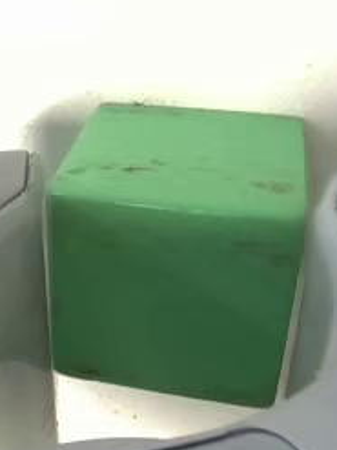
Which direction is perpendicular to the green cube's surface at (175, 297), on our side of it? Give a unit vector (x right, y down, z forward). x=-0.13, y=0.42, z=-0.90
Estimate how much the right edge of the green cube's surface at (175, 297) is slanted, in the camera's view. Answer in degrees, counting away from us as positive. -8
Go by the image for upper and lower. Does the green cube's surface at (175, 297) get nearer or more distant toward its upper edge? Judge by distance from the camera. nearer
